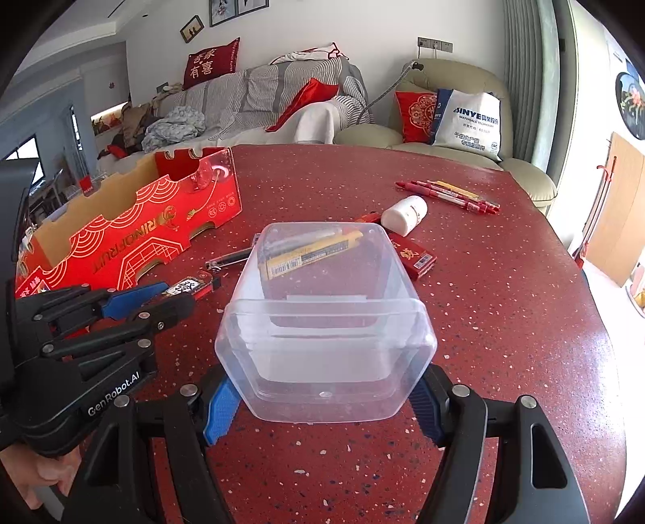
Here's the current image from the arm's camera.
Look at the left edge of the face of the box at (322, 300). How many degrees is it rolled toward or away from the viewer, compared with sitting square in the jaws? away from the viewer by 2°
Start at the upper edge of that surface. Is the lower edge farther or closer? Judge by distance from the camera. closer
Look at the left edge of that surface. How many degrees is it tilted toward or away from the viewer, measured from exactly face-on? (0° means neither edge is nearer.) away from the viewer by 3°
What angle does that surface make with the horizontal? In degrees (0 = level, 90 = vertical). 3°
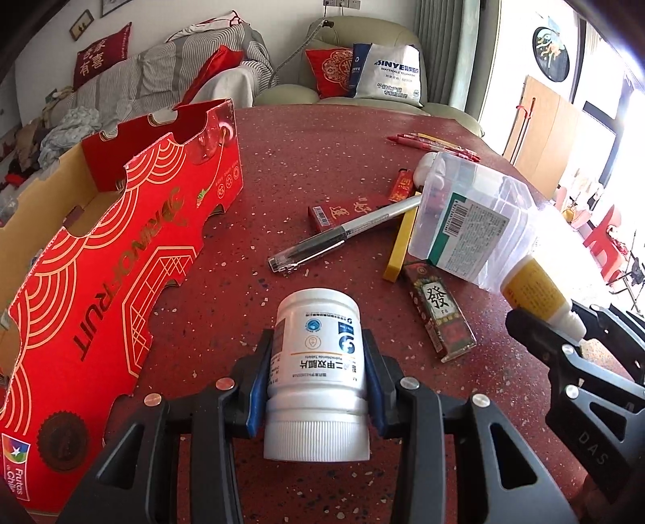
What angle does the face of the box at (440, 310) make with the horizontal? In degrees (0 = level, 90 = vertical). 1°
